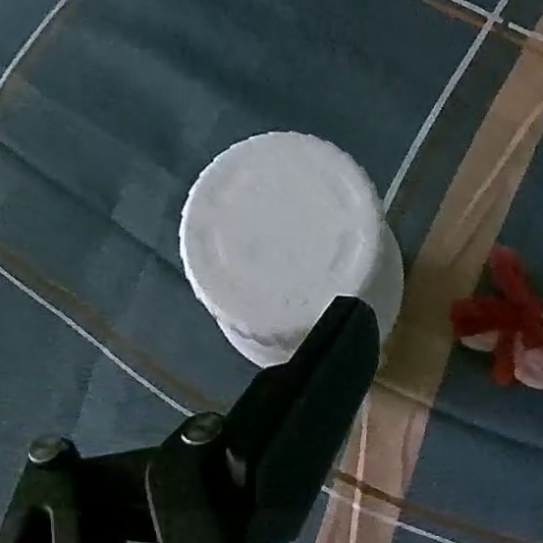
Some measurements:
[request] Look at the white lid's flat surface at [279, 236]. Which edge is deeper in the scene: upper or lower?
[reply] The upper edge
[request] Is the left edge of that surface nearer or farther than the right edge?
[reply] Farther
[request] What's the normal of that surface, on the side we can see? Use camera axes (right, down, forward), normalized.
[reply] (-0.21, -0.26, -0.94)
